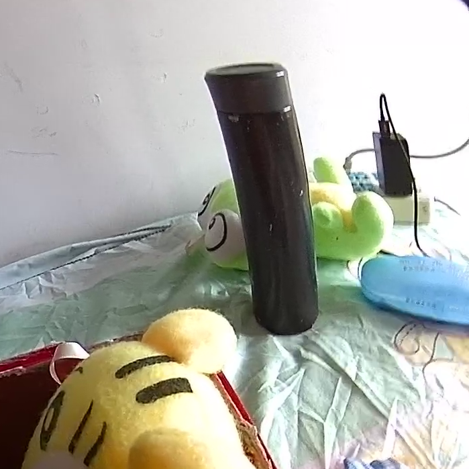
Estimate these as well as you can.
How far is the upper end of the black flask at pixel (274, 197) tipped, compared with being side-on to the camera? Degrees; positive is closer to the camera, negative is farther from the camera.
22
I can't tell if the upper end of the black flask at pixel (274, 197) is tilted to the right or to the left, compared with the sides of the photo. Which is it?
Left.
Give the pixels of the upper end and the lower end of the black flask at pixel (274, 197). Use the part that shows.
(244, 63) and (286, 335)
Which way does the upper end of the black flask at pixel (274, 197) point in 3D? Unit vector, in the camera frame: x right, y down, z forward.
x=-0.11, y=-0.91, z=-0.40
